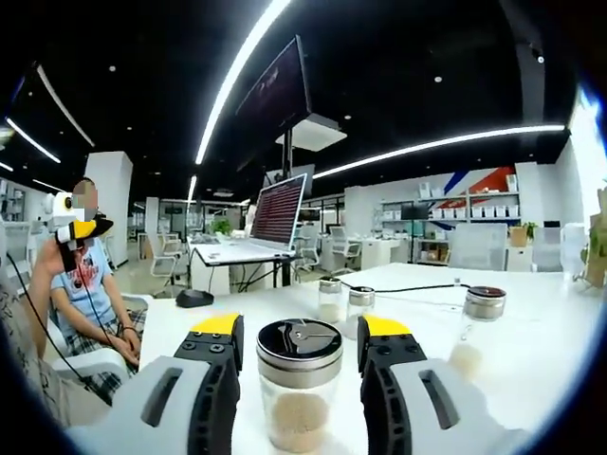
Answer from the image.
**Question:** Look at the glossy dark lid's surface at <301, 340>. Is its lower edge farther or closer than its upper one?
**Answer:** Closer

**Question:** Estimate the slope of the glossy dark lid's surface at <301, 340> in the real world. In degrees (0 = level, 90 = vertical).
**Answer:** 2 degrees

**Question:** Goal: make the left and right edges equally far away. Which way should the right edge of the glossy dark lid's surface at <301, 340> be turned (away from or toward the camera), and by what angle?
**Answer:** Turn it 1 degree away from the camera

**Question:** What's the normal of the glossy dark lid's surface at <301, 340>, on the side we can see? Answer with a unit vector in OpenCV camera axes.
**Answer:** [-0.01, -1.00, -0.02]

